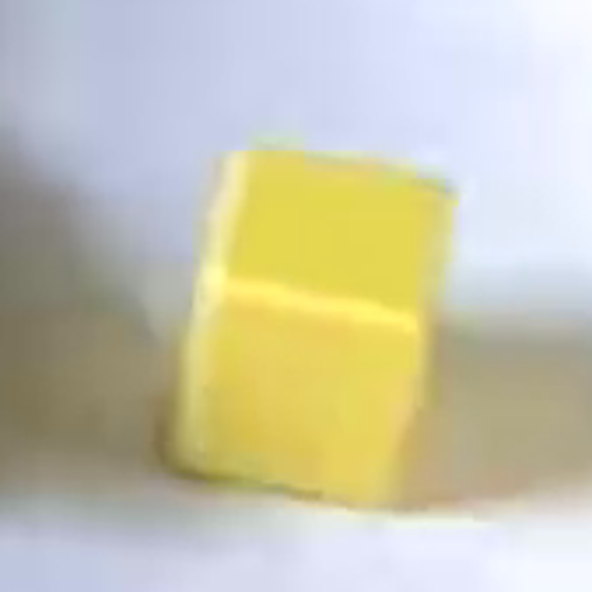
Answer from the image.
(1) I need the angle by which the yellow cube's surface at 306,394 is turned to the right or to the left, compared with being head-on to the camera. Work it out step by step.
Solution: Normal (right, down, forward): (-0.09, 0.60, -0.80)
Result: 7 deg to the left
